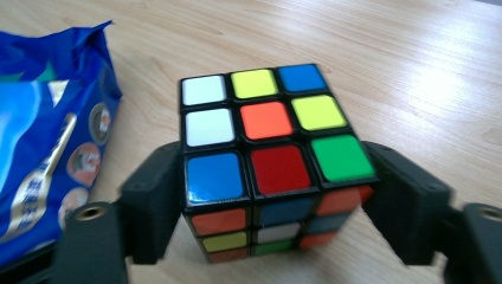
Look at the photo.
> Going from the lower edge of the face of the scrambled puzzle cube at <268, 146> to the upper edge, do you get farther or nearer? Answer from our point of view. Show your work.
Normal (right, down, forward): [0.02, -0.58, -0.81]
Result: Farther
